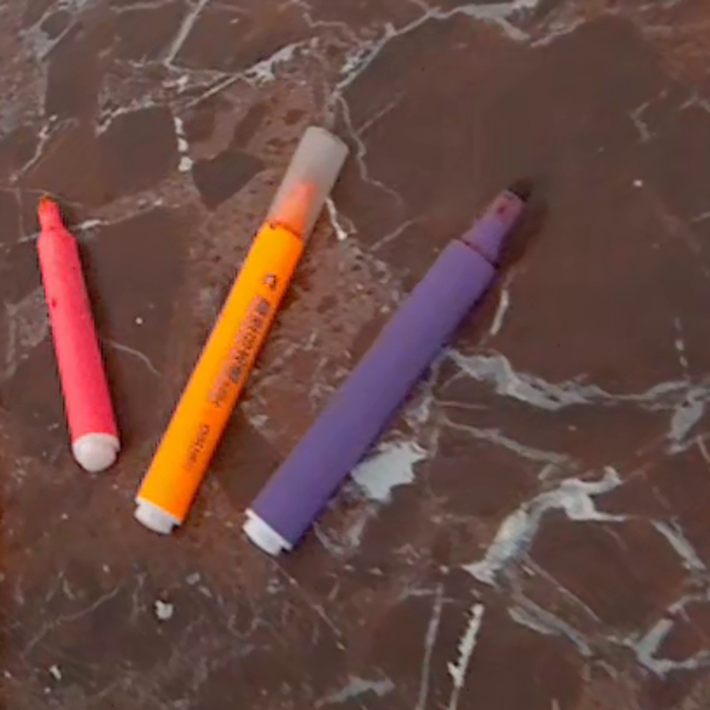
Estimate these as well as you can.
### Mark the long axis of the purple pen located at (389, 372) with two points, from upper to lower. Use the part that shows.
(525, 193) and (258, 545)

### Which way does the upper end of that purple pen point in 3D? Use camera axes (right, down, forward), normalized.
(0.62, -0.78, 0.09)

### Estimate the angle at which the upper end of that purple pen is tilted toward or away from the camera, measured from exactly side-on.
6° away

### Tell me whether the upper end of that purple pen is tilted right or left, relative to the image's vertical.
right

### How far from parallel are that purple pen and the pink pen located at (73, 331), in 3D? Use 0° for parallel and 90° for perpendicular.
64°

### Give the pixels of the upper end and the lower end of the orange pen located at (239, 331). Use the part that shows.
(329, 133) and (150, 529)

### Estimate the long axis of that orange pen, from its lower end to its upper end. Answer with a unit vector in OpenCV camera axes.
(0.40, -0.88, 0.27)

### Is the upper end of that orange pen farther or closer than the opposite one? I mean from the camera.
farther

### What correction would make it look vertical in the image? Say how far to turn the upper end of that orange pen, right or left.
turn it 24° left

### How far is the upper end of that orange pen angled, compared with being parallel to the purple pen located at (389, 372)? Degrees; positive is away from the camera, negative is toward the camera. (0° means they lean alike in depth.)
12

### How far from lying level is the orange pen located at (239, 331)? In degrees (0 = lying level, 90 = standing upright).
1°

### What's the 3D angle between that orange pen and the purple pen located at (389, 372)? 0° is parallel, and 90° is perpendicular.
17°

